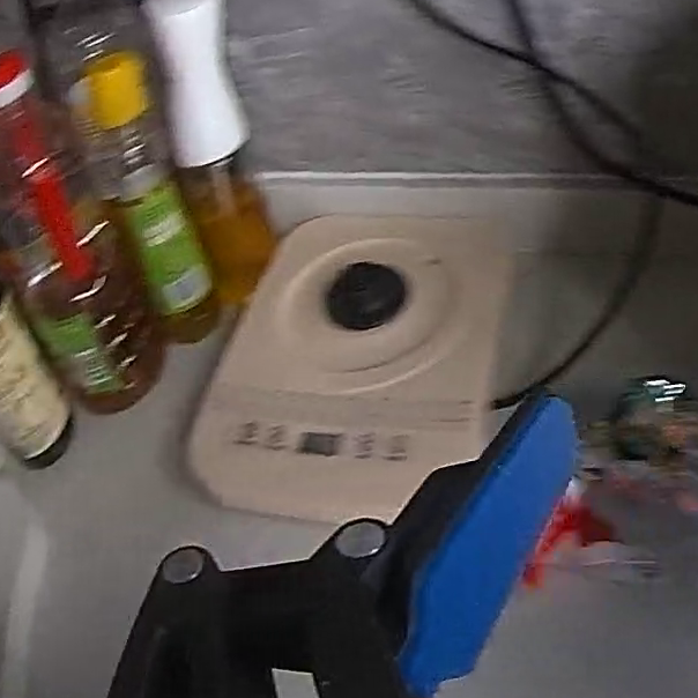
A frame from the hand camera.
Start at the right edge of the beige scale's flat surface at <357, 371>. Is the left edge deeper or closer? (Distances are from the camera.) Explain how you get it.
Normal (right, down, forward): [-0.27, -0.69, -0.67]
Result: Deeper.
